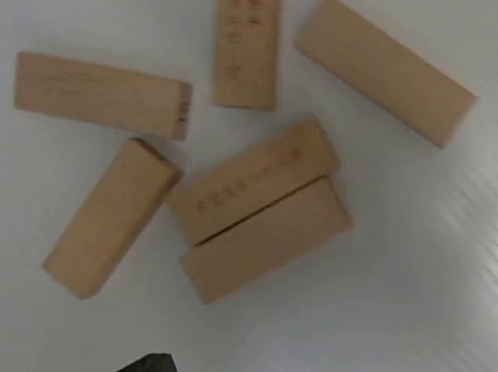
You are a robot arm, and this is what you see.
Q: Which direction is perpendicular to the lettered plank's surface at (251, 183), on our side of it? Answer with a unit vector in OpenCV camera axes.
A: [-0.25, 0.01, -0.97]
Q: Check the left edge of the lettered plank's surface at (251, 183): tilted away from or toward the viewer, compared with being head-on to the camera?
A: away from the viewer
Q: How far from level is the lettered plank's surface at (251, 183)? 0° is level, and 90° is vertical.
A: 1°
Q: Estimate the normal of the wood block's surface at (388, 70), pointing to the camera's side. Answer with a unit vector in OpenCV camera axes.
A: [-0.26, 0.00, -0.96]
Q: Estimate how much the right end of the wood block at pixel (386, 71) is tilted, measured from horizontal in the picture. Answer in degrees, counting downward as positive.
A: 35
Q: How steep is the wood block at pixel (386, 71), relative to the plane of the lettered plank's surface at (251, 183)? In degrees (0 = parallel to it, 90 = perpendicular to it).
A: 1°
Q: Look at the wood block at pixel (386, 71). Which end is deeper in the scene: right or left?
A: the left end
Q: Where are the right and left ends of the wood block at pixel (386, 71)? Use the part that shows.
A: (460, 124) and (308, 16)
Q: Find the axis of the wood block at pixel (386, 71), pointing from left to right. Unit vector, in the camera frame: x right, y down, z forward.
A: [0.80, 0.56, -0.22]
